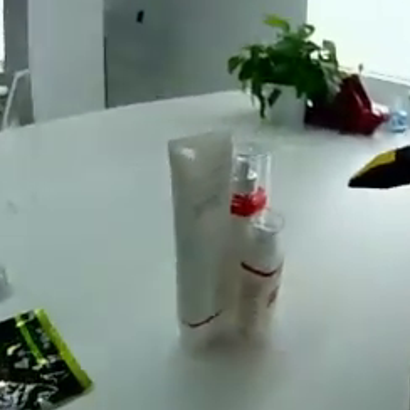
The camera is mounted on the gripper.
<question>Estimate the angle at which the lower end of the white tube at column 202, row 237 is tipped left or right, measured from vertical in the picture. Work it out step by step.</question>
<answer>Ends: lower column 202, row 341; upper column 201, row 133
Result: 0 deg</answer>
